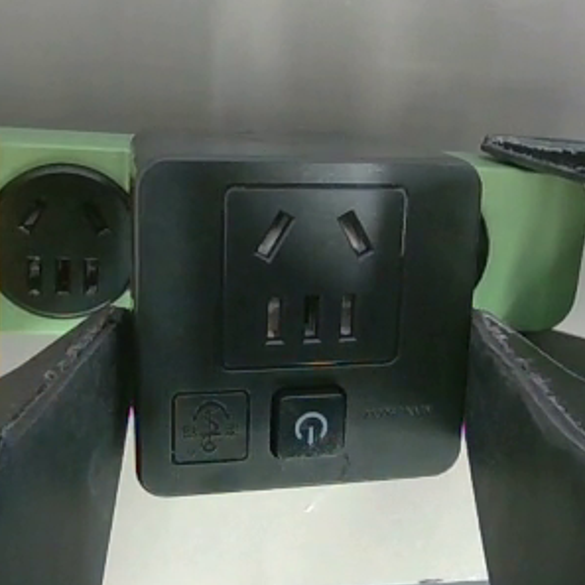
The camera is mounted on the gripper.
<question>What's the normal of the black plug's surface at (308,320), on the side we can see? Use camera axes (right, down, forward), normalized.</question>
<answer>(0.20, 0.29, -0.94)</answer>
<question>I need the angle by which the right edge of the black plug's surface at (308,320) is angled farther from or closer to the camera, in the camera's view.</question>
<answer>14 degrees farther from the camera.</answer>
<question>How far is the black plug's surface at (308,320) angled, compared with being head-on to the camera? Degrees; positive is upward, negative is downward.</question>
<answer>-19</answer>
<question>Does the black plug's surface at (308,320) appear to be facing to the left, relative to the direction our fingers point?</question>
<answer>No.</answer>
